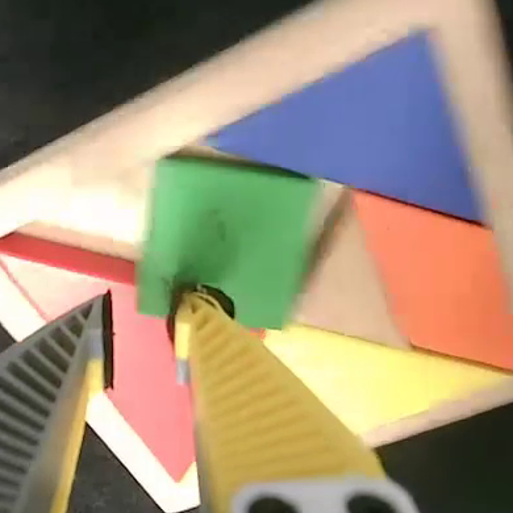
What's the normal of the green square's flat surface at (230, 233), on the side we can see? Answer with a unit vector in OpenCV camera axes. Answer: (0.15, 0.57, -0.81)
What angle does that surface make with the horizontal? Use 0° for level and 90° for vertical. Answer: 3°
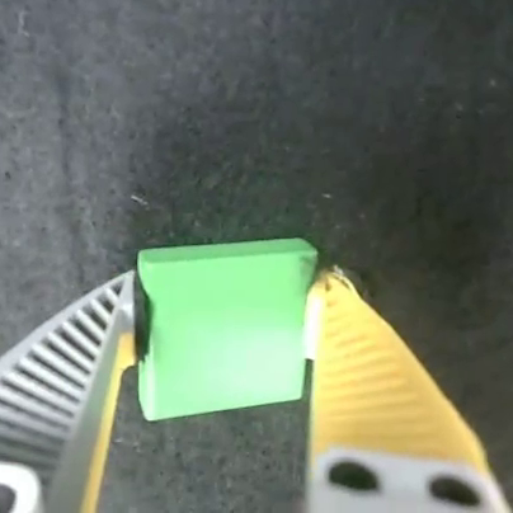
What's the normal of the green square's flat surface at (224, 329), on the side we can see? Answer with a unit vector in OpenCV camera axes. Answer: (0.32, 0.41, -0.86)
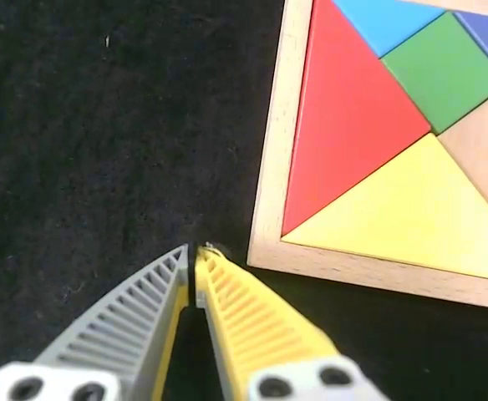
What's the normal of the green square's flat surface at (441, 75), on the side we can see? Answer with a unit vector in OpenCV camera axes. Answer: (0.05, -0.10, -0.99)
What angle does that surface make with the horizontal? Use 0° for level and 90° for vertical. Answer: 2°
